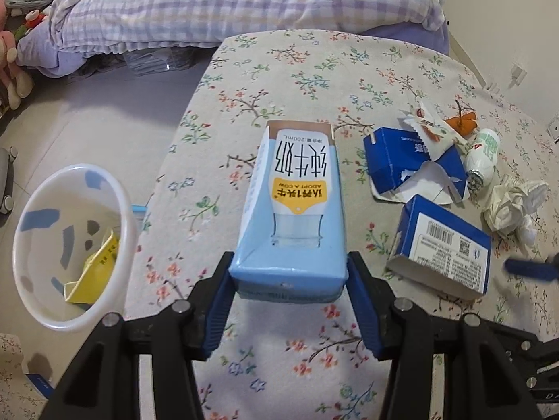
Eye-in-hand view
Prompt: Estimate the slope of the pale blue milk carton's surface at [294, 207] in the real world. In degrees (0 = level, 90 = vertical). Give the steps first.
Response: Normal (right, down, forward): (0.02, -0.63, -0.77)
Up: (0.00, -0.44, -0.90)
Result: 13°

